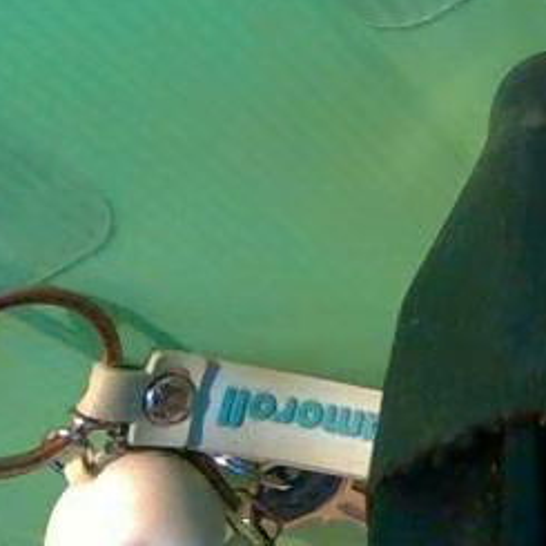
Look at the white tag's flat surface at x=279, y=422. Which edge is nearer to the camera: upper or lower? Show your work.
Normal (right, down, forward): (0.29, 0.08, -0.95)
Result: the upper edge

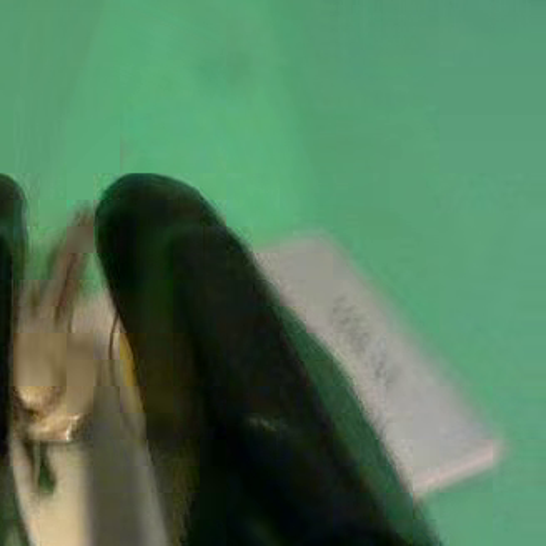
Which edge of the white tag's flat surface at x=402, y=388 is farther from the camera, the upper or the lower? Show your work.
Normal (right, down, forward): (0.40, -0.54, -0.74)
Result: the upper edge

